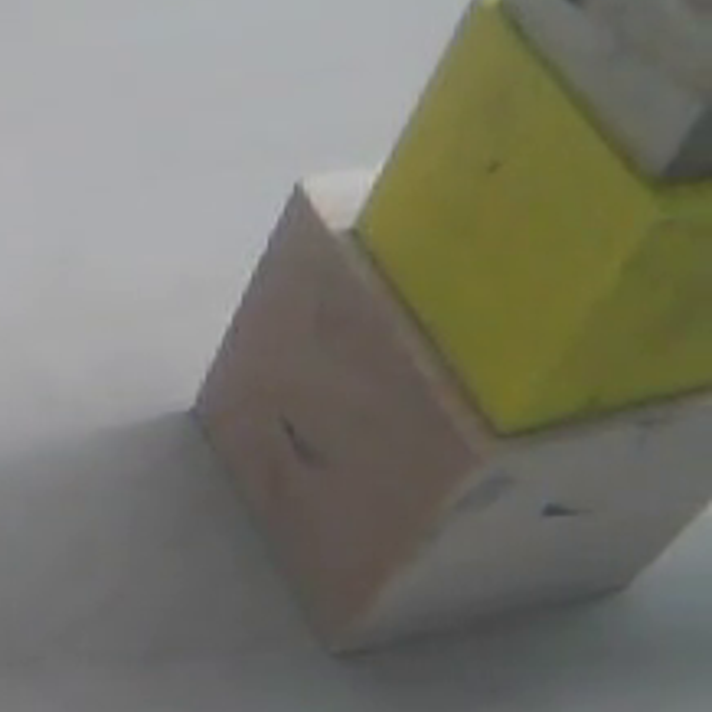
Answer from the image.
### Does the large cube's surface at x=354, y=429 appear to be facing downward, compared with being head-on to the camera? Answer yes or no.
Yes

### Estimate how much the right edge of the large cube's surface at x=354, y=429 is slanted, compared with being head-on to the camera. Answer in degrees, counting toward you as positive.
57

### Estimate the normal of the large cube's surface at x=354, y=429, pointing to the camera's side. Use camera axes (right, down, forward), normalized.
x=-0.82, y=0.17, z=-0.55

